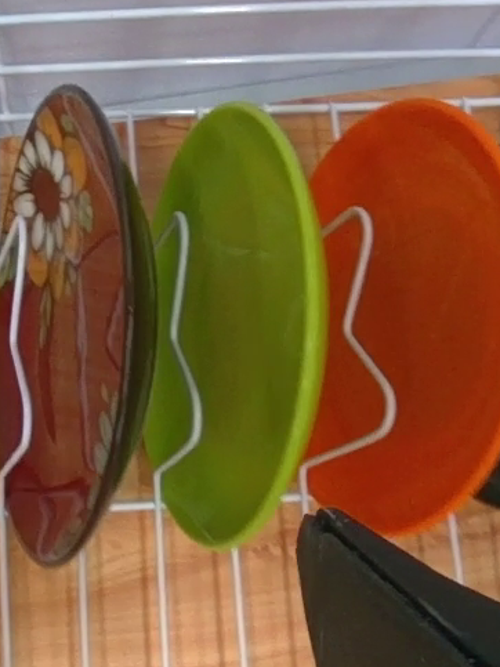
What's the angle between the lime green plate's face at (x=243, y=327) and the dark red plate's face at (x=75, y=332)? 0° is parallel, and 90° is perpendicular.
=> 7 degrees
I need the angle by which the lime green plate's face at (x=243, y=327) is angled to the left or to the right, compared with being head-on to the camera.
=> 65 degrees left
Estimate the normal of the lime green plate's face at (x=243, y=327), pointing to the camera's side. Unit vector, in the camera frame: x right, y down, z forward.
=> [-0.90, -0.05, -0.43]
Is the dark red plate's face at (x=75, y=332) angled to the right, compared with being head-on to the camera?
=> nope
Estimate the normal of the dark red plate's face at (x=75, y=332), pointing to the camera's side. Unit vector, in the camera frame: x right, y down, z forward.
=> [-0.84, -0.06, -0.54]
